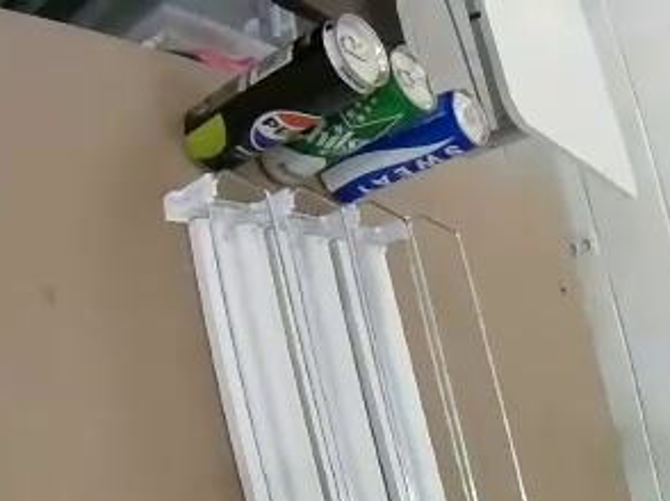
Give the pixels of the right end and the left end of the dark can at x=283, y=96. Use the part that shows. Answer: x=380, y=40 and x=190, y=156
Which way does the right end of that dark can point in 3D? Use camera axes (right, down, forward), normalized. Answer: [0.77, -0.37, -0.53]
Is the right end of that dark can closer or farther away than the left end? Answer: closer
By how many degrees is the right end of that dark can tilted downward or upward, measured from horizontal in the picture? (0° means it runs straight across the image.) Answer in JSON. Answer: {"direction": "up", "degrees": 32}
